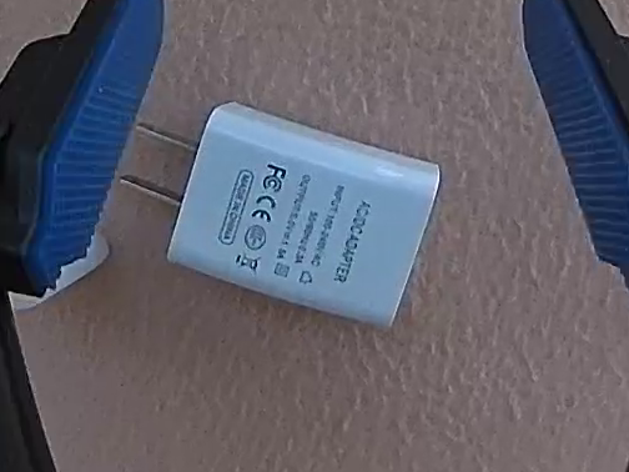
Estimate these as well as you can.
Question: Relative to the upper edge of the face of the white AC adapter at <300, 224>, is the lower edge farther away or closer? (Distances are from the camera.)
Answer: Farther away

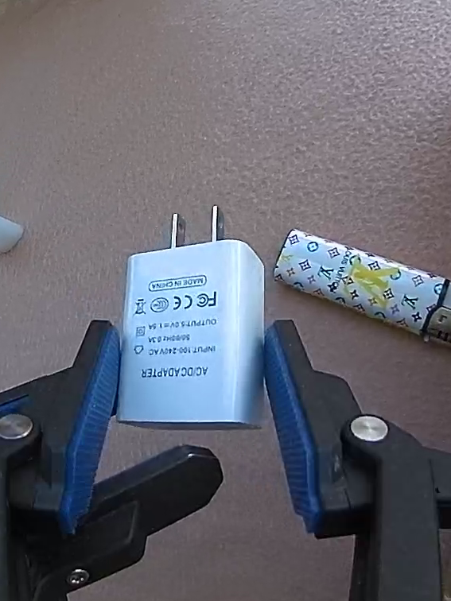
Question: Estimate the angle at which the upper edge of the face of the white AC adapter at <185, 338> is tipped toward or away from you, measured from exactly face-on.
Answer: 14° away

